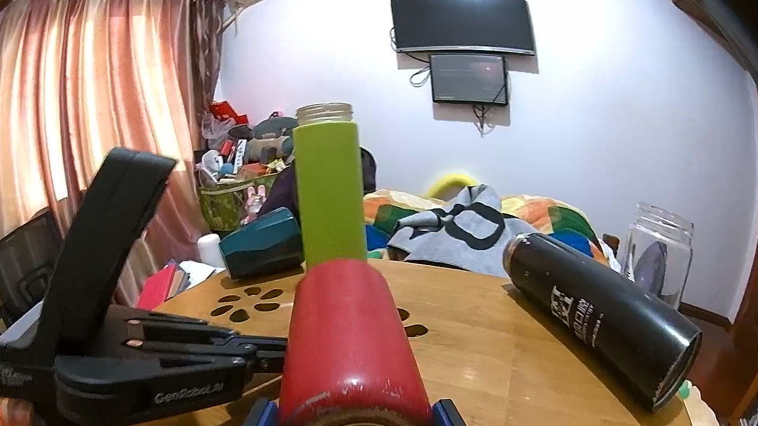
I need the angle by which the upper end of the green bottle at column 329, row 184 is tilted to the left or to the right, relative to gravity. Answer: 0 deg
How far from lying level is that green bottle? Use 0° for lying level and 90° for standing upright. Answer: 89 deg
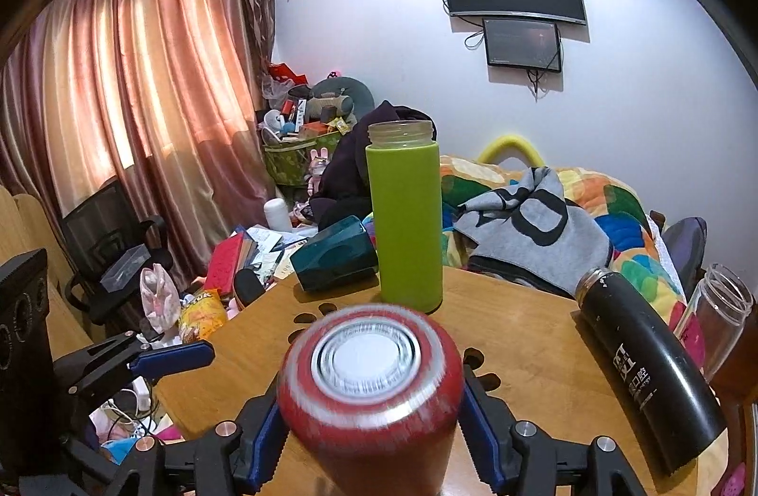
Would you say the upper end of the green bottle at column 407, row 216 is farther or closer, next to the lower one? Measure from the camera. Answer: closer
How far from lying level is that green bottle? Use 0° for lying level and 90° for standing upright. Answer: 89 deg
